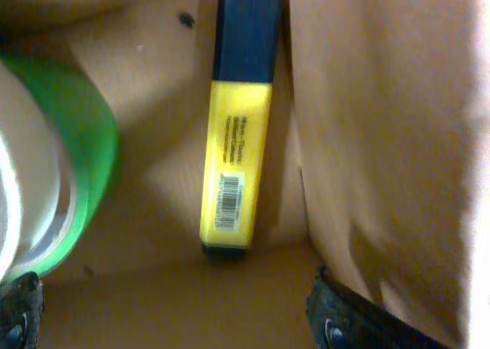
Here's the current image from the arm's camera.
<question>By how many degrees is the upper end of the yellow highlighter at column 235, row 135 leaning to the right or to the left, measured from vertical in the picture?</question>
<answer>6 deg right.</answer>
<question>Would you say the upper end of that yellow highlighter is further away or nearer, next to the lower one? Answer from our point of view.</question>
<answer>Nearer.</answer>
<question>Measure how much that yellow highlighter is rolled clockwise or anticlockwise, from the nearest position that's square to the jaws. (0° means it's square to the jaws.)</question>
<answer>2 deg clockwise.</answer>
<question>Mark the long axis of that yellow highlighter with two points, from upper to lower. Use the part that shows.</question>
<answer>column 248, row 0 and column 222, row 257</answer>
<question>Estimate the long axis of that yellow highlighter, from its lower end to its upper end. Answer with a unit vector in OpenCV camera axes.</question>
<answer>x=0.11, y=-0.95, z=-0.30</answer>
